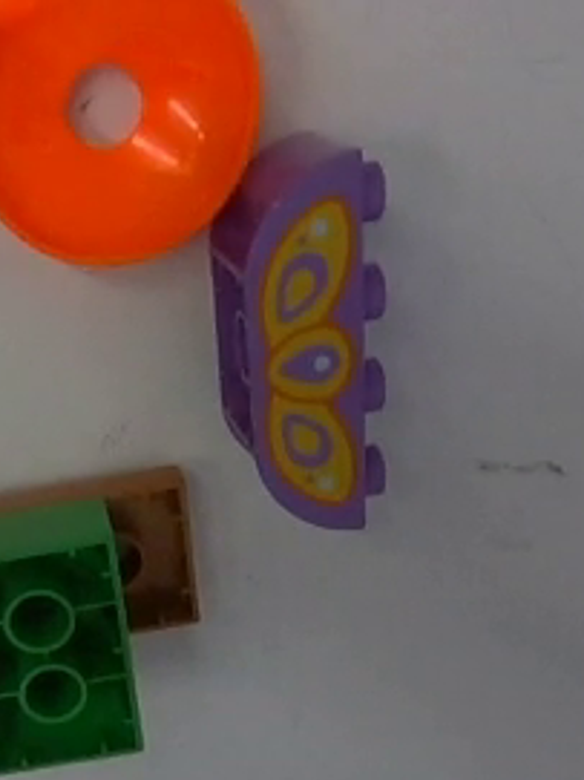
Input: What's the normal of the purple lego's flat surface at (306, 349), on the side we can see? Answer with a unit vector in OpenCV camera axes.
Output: (0.26, 0.27, -0.93)
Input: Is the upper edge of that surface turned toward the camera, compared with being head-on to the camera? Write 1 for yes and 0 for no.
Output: 1
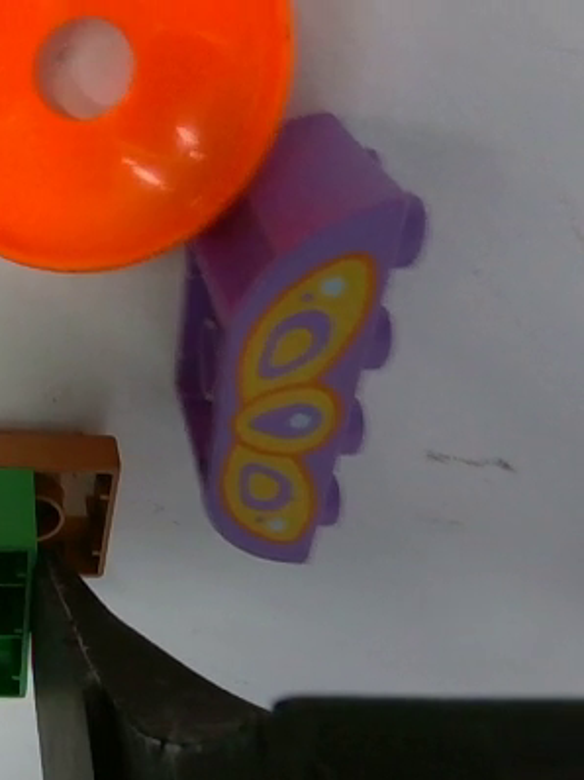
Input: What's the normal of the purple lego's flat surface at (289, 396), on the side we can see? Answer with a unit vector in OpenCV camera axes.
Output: (0.27, 0.60, -0.76)
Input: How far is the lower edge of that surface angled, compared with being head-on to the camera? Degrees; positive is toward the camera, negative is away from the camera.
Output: -39
